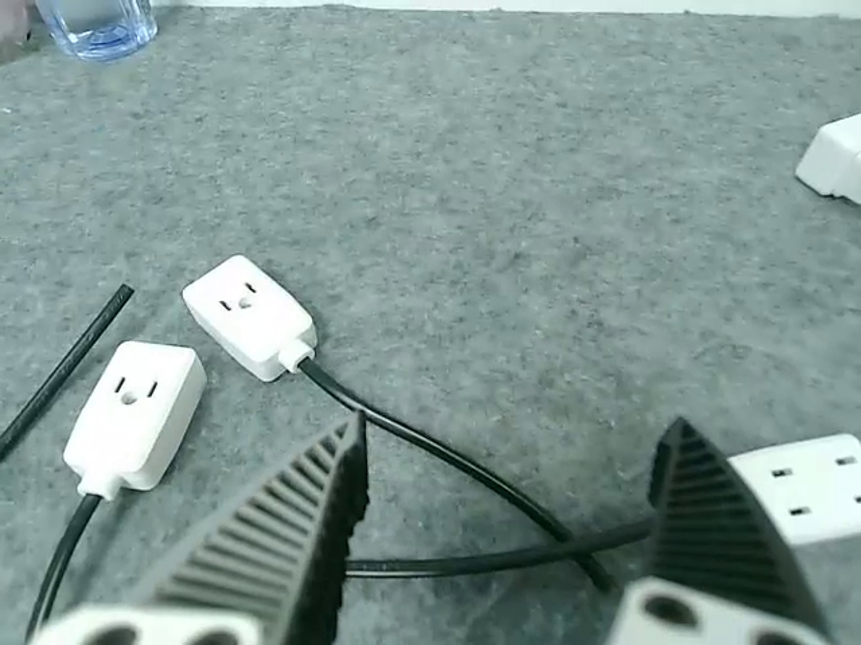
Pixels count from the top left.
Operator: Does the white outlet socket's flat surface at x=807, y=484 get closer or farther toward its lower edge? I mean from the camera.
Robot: closer
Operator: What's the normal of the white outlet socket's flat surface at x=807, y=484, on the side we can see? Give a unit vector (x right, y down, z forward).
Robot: [0.01, -0.53, -0.85]
